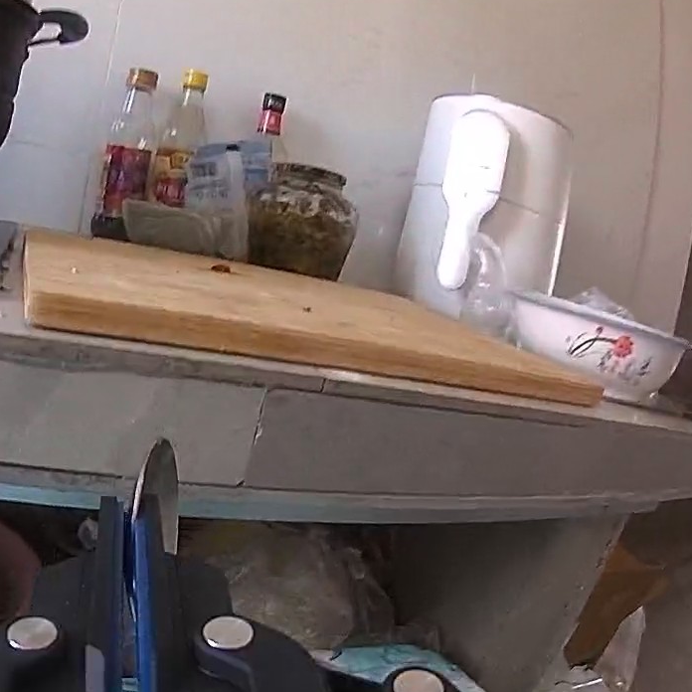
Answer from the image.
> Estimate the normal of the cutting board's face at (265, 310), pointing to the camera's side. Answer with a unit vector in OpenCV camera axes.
[0.27, -0.95, -0.18]
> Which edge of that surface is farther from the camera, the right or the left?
right
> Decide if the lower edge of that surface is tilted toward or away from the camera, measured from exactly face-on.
toward
